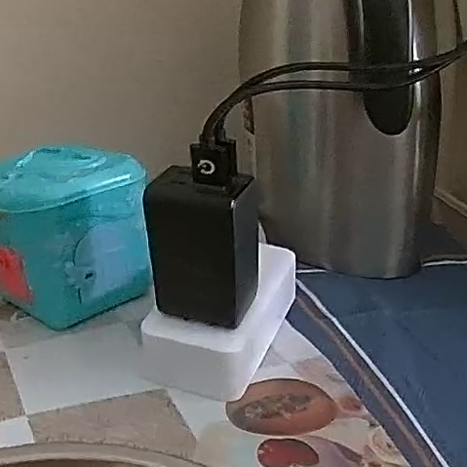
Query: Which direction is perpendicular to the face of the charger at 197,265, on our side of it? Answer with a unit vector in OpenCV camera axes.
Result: (-0.22, 0.43, -0.88)
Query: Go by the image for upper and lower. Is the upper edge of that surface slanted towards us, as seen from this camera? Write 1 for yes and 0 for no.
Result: 1
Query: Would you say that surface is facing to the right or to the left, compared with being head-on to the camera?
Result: left
